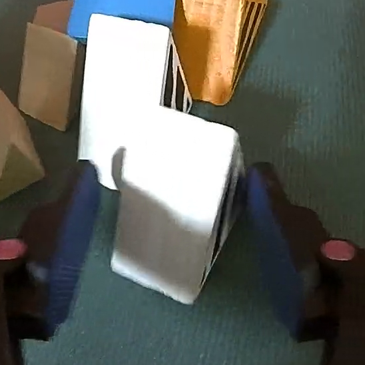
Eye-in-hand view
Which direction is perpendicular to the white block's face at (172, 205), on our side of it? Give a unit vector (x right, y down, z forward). [-0.41, 0.30, -0.86]
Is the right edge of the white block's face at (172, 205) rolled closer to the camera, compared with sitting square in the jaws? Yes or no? yes
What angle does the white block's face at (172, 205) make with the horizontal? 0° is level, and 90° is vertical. 42 degrees
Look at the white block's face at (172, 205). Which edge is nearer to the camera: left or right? the right edge
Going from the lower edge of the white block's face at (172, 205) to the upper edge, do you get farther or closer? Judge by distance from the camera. closer
